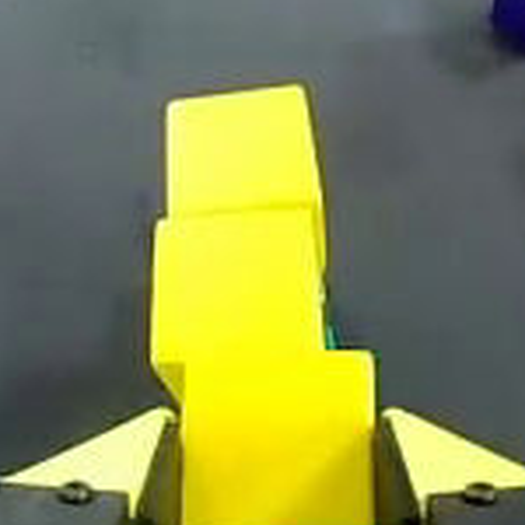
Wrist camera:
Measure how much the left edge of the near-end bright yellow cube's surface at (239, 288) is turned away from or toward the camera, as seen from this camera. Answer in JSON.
{"direction": "away", "degrees": 9}
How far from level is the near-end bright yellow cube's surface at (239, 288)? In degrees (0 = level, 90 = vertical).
1 degree
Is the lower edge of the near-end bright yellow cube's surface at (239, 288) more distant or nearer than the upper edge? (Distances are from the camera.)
nearer
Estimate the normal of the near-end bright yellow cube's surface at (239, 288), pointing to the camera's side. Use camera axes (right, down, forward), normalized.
[-0.11, -0.48, -0.87]
